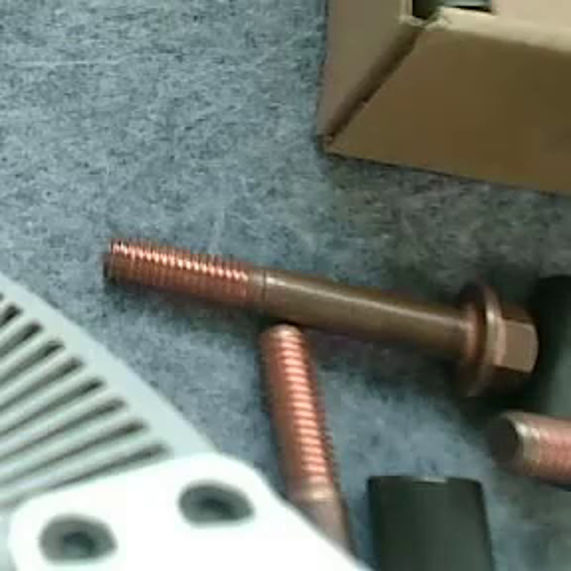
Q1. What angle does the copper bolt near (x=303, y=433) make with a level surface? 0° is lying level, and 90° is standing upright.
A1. 4 deg

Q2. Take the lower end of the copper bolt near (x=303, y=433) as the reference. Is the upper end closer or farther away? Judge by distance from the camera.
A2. farther away

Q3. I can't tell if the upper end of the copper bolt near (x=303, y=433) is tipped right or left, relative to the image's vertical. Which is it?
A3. left

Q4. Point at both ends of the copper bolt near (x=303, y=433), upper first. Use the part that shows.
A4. (x=277, y=325) and (x=330, y=551)

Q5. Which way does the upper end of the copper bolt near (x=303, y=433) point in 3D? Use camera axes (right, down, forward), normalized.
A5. (-0.19, -0.94, 0.29)

